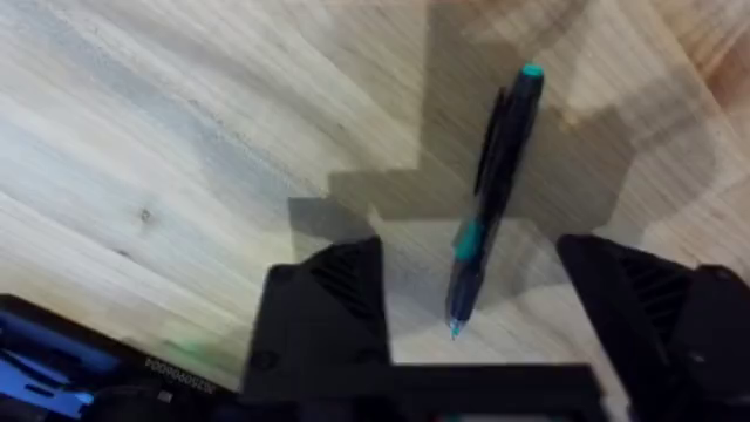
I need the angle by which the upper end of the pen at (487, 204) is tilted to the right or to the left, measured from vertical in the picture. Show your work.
Ends: upper (527, 63); lower (450, 337)
Result: Right by 16 degrees
